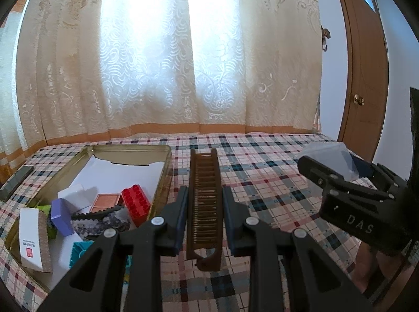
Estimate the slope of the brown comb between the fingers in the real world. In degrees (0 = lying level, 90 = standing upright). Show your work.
Ends: lower x=205, y=271; upper x=204, y=148
Axis, upper to lower (right, down, forward): (0.03, 0.72, -0.69)
Up: (0.04, -0.88, -0.48)
Result: 18°
